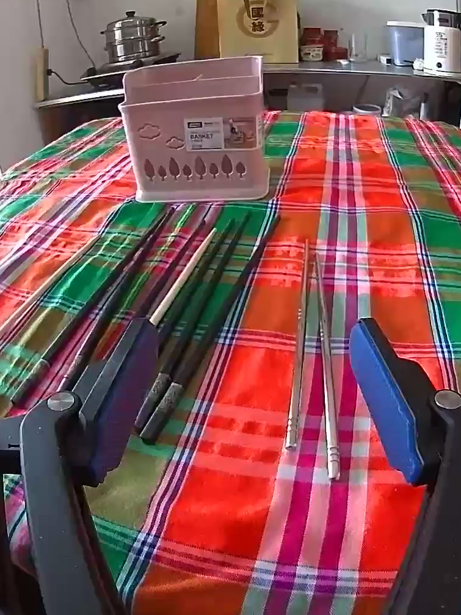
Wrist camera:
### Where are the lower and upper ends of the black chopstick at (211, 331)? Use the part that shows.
(143, 441) and (278, 219)

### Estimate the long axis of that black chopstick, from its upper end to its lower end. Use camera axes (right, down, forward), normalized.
[-0.39, 0.66, -0.64]

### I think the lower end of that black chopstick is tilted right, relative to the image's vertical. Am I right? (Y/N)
N

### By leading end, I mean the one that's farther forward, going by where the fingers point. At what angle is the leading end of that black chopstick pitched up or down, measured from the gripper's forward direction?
19 deg up

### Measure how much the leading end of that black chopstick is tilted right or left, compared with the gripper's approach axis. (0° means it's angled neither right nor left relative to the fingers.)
22 deg right

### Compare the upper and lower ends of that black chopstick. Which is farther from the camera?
upper

